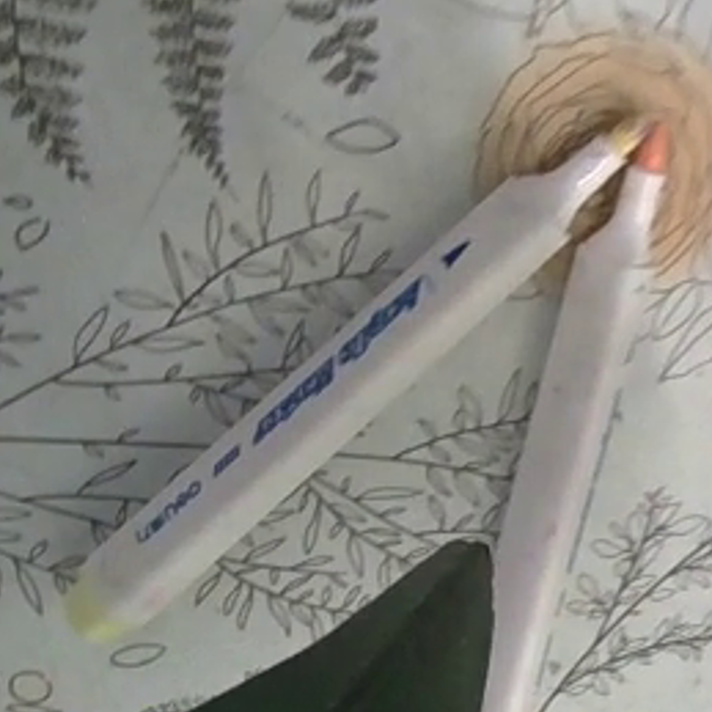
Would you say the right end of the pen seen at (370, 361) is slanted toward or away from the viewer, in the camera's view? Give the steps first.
Ends: right (641, 118); left (75, 628)
Axis, left to right (right, down, forward): [0.71, -0.66, -0.22]
Result: Toward the viewer.

